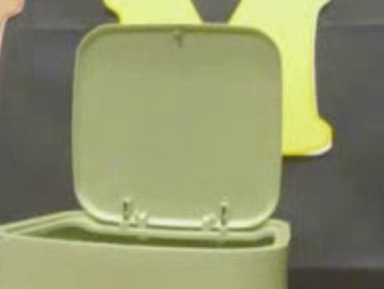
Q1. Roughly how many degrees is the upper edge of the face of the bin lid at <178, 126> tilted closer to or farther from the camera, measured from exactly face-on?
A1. closer to the camera by 2 degrees

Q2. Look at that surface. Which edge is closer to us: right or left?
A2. the right edge

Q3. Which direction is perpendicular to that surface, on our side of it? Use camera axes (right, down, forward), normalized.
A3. x=-0.15, y=0.06, z=-0.99

